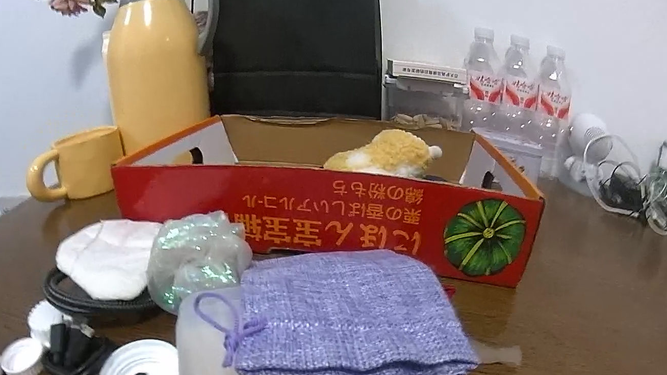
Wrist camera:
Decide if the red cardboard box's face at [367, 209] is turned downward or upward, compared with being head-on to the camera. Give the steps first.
Normal (right, down, forward): x=-0.14, y=0.37, z=-0.92
Result: Downward.
